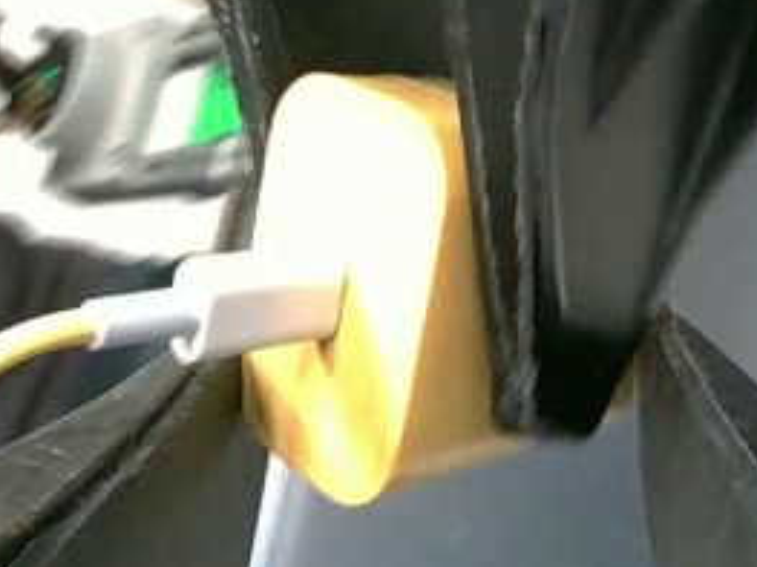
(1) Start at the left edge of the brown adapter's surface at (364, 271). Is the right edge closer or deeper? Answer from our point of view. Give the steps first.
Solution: Normal (right, down, forward): [-0.68, 0.09, -0.73]
Result: closer
